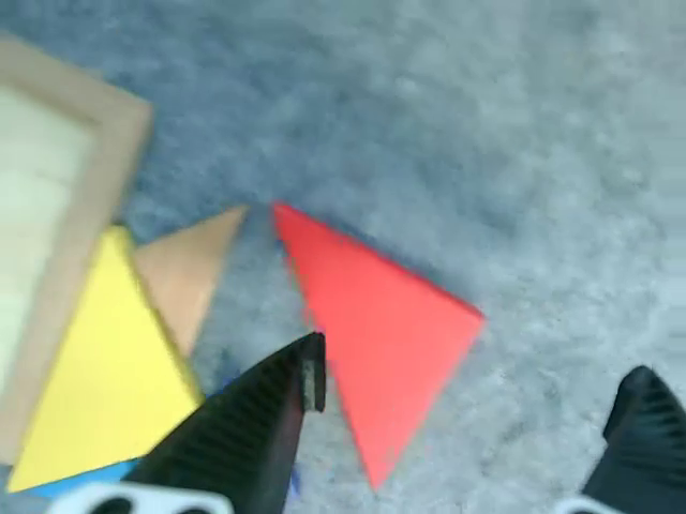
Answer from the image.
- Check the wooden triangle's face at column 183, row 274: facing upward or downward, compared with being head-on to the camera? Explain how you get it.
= Normal (right, down, forward): (0.02, 0.22, -0.98)
Result: Down.
